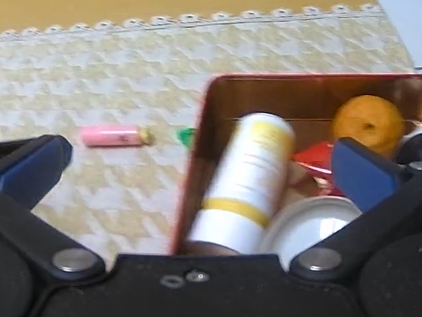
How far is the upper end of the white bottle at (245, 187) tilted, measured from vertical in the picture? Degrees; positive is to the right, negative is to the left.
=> 23
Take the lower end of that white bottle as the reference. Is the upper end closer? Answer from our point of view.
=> no
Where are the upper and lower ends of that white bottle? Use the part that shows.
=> (275, 115) and (214, 258)
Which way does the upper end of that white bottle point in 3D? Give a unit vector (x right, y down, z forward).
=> (0.38, -0.78, 0.50)
